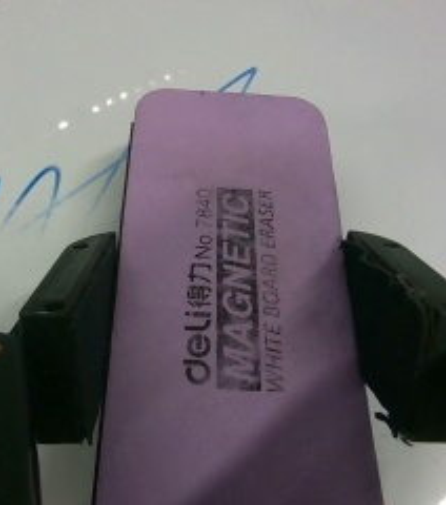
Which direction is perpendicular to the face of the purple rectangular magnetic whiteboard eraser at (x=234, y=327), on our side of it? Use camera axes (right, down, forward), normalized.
x=0.13, y=-0.44, z=-0.89
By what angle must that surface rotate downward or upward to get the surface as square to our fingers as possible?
turn it down by 44 deg
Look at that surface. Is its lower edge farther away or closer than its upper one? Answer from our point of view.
closer
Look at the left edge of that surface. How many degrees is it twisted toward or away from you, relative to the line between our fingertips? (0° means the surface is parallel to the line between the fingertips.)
toward by 3 deg
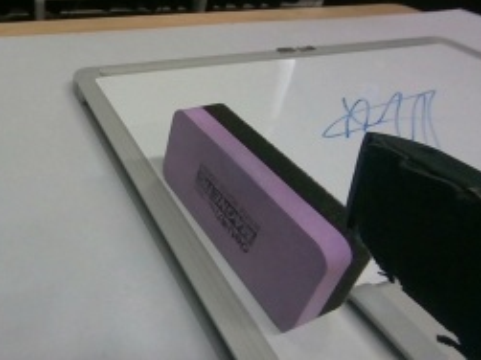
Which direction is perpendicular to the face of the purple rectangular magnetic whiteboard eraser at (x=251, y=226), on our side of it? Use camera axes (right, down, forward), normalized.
x=-0.77, y=0.18, z=-0.62
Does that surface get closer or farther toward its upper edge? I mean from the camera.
closer
